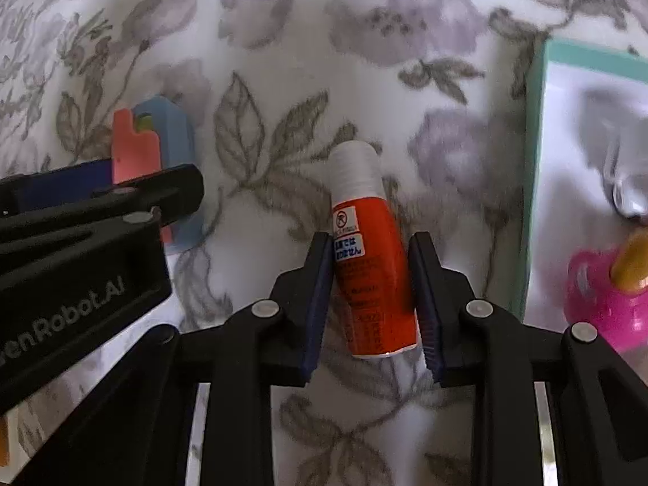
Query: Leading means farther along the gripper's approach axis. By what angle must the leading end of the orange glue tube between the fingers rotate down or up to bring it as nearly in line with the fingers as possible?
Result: Turn it down by 47 degrees
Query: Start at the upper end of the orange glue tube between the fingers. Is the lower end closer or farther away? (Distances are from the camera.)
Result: Closer
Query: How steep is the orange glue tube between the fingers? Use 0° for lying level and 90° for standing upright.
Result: 8 degrees
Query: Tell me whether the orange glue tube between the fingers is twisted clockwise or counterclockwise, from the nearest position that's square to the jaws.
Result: Counterclockwise
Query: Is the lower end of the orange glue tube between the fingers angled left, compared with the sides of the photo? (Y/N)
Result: N
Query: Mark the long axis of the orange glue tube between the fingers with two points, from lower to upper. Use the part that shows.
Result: (387, 356) and (344, 141)
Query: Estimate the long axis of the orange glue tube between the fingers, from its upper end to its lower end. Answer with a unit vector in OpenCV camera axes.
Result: [0.15, 0.96, -0.25]
